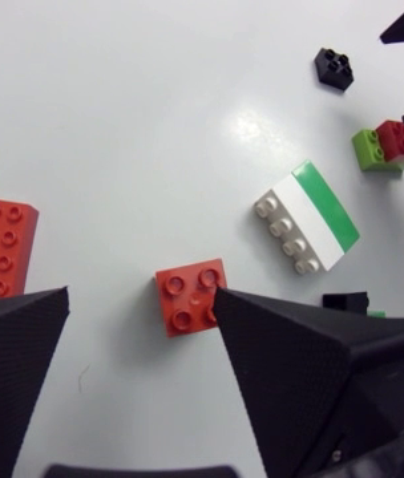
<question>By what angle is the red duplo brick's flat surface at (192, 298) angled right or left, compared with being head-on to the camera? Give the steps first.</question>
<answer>Normal (right, down, forward): [0.18, -0.15, -0.97]
Result: 8 deg right.</answer>
